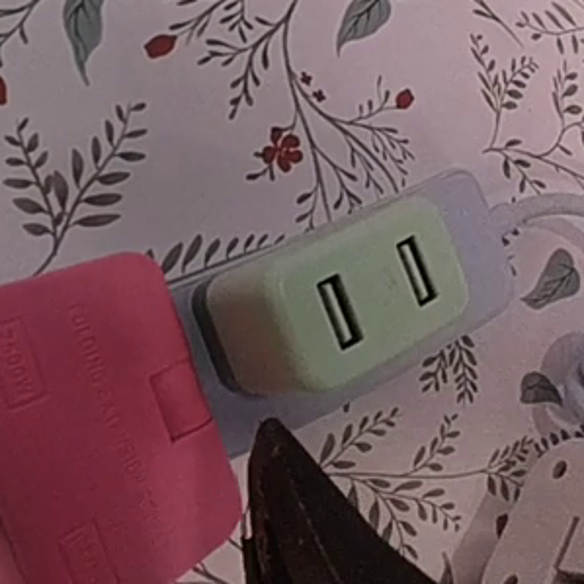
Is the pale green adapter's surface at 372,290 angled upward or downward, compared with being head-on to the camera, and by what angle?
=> 8° up
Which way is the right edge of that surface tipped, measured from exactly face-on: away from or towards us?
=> away
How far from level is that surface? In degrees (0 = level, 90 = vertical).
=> 2°
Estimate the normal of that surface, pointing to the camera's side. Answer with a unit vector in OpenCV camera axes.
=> x=0.40, y=-0.11, z=-0.91
